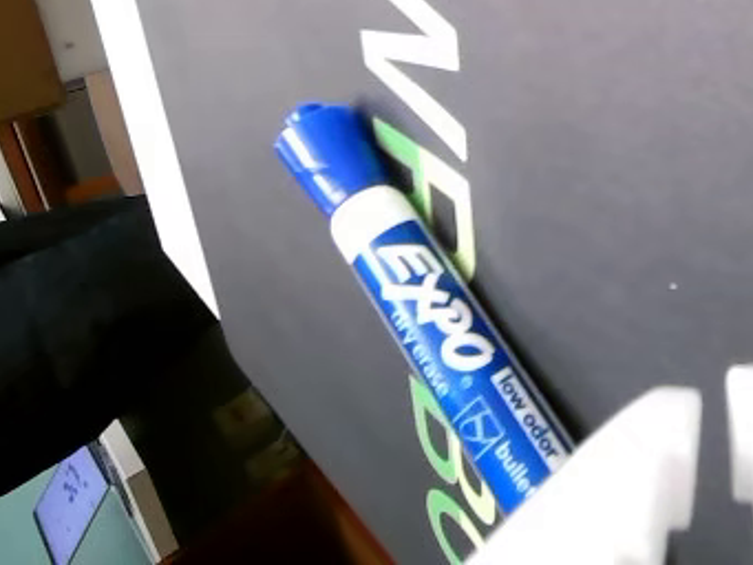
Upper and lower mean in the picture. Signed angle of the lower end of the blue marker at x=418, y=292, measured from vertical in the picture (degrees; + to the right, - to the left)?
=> 32
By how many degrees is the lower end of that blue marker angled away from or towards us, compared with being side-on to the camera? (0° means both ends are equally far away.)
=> 17 deg towards.
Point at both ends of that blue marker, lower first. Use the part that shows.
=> x=540, y=486 and x=301, y=107
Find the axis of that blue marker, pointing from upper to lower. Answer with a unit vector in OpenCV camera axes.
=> [0.51, 0.81, -0.31]
